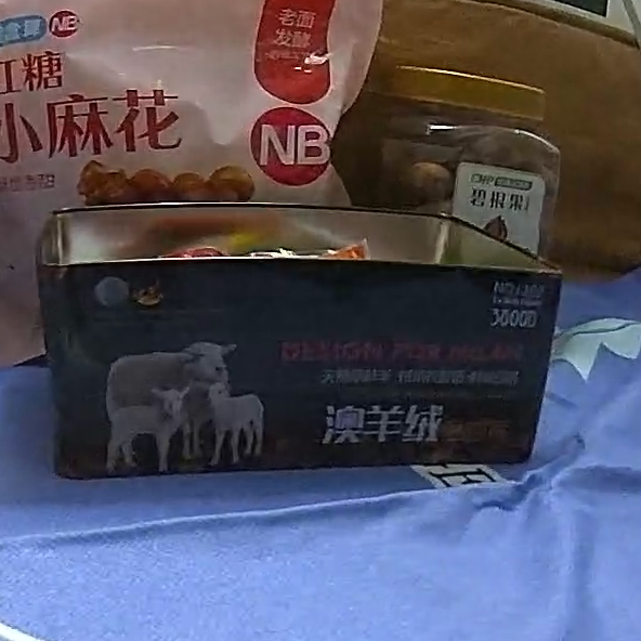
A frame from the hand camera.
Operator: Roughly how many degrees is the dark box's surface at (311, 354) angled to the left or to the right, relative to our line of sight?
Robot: Right by 16 degrees.
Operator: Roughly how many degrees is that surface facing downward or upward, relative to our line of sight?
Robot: Down by 20 degrees.
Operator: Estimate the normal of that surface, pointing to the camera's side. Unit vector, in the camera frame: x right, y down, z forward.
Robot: x=0.27, y=0.29, z=-0.92
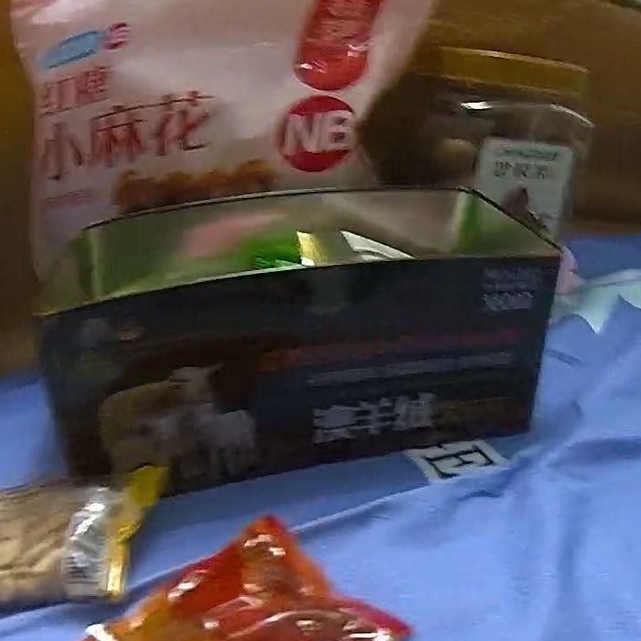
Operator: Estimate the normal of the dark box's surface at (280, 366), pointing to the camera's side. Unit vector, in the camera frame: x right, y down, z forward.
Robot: x=0.18, y=0.36, z=-0.92
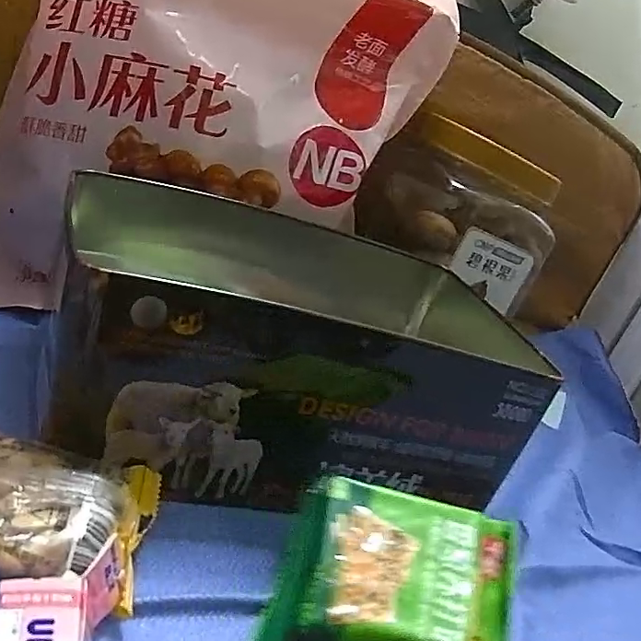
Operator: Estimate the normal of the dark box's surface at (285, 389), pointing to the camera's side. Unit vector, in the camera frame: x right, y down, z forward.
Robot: x=0.32, y=0.44, z=-0.84
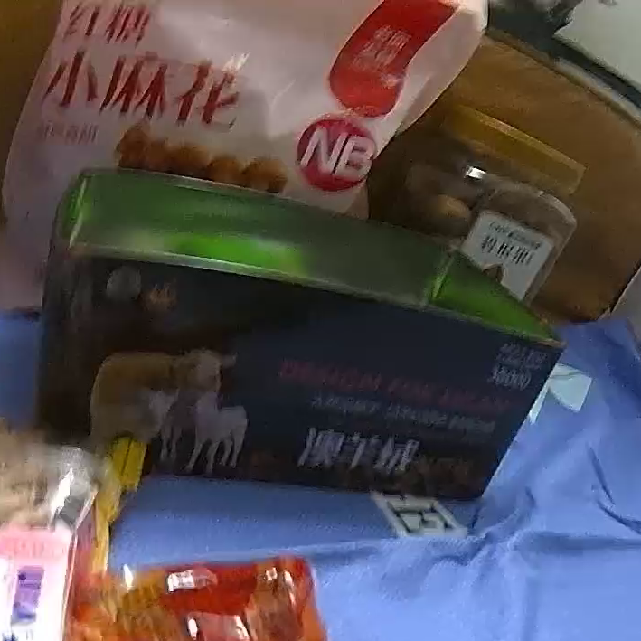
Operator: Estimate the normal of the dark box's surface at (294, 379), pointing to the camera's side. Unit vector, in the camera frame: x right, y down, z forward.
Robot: x=0.27, y=0.41, z=-0.87
